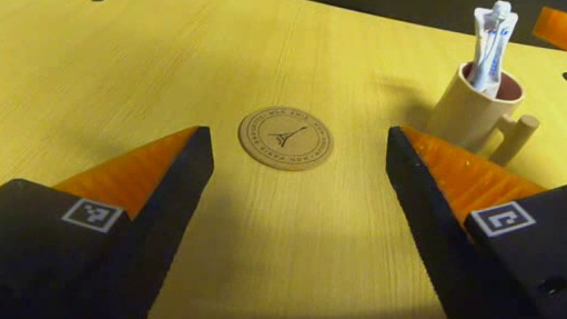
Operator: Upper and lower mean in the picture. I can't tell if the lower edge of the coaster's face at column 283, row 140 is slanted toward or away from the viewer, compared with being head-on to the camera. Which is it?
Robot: Toward
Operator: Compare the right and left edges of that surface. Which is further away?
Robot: Right
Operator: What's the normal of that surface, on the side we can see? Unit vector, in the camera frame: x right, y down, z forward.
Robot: (0.21, -0.57, -0.79)
